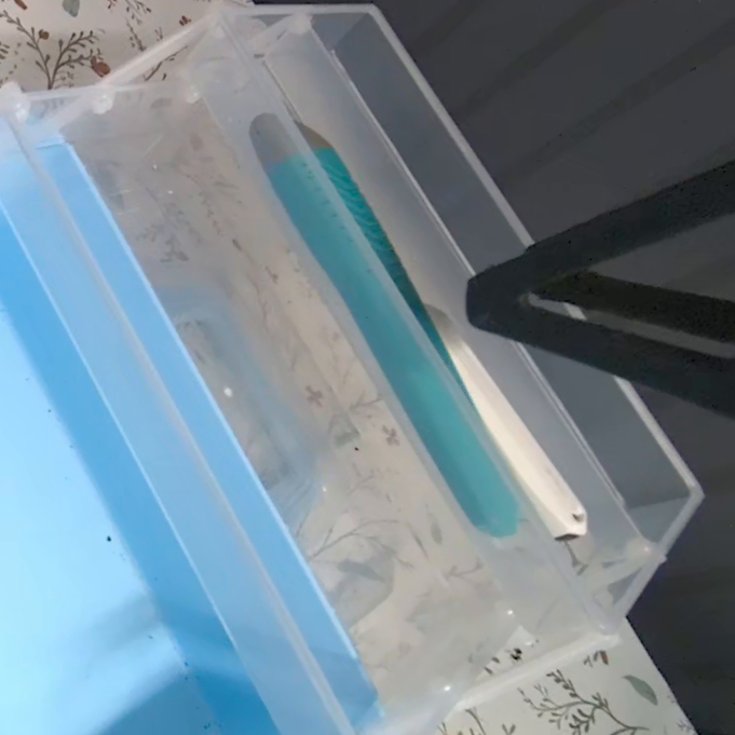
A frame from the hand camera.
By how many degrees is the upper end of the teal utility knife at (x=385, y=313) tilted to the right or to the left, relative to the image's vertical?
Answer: 29 degrees to the left.
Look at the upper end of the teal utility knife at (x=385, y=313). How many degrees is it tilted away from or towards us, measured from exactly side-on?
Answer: 2 degrees towards us.
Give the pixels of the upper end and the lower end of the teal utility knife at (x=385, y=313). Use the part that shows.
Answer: (x=271, y=108) and (x=507, y=536)
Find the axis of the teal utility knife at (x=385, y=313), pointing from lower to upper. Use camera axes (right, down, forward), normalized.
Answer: x=-0.45, y=-0.89, z=-0.08
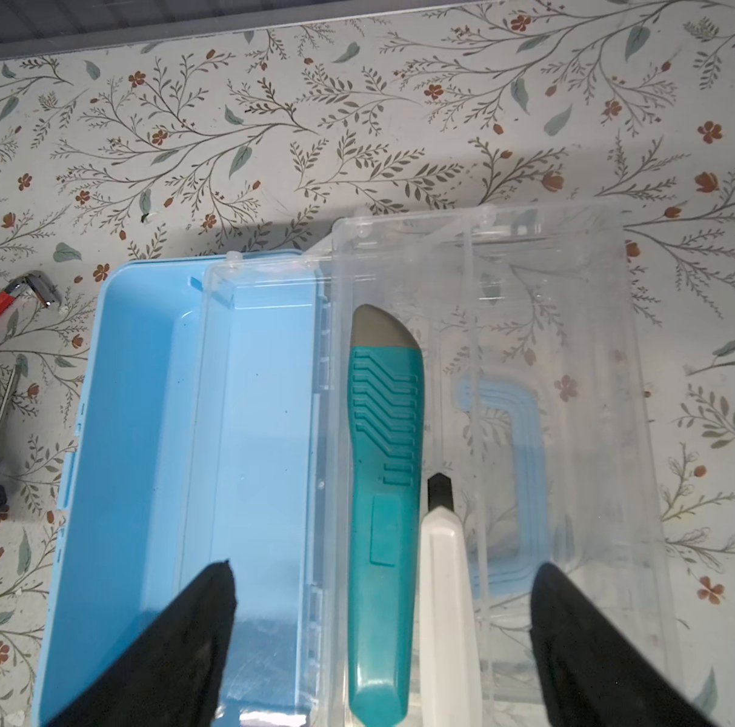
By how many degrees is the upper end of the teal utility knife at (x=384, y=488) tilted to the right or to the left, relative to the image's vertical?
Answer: 1 degree to the right.
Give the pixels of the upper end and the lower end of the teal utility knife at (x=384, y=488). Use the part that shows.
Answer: (x=385, y=305) and (x=381, y=726)
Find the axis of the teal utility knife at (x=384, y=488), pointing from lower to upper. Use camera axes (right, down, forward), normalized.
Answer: x=0.02, y=-0.99, z=0.16
